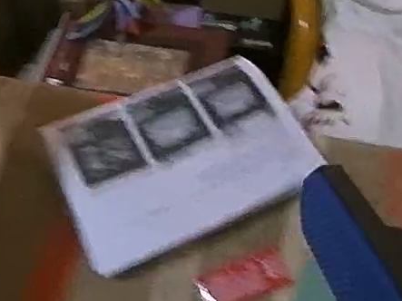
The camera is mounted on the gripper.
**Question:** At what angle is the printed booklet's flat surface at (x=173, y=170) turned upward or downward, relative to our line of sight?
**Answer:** Up by 26°.

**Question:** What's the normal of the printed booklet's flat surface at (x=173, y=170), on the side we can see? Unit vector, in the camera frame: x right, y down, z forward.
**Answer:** (0.10, -0.47, -0.88)

